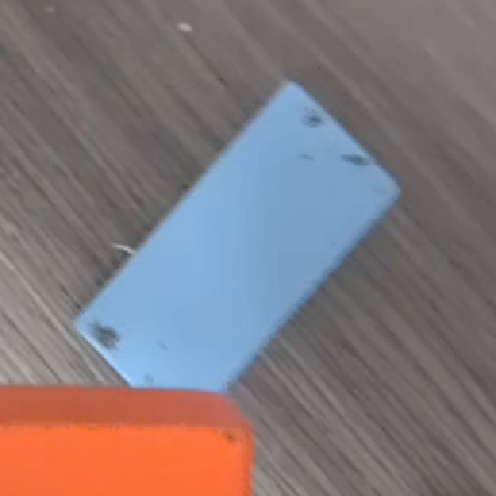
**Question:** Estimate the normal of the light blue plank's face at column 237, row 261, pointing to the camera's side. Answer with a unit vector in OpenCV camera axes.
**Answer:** [0.13, -0.11, -0.98]

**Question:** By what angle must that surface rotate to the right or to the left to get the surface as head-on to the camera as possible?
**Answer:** Turn it left by 7 deg.

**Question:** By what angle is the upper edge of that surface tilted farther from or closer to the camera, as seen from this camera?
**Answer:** Farther by 6 deg.

